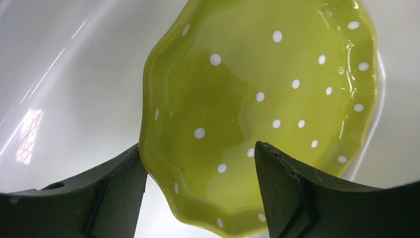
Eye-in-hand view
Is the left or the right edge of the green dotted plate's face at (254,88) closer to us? Left
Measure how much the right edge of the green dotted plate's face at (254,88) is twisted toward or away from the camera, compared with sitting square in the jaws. Away by 18 degrees
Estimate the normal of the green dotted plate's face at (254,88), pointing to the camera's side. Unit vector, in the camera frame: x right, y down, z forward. (0.32, 0.21, -0.92)
